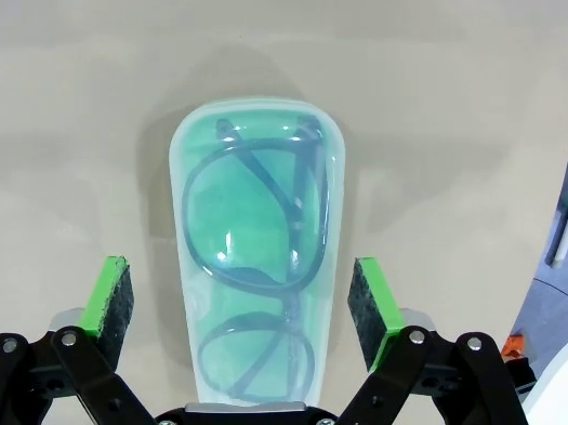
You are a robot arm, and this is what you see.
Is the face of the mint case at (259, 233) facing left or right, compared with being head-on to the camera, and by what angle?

0 deg

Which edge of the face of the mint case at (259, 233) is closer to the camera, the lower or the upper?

upper

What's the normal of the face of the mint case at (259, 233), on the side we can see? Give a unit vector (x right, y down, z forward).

x=0.06, y=0.33, z=-0.94

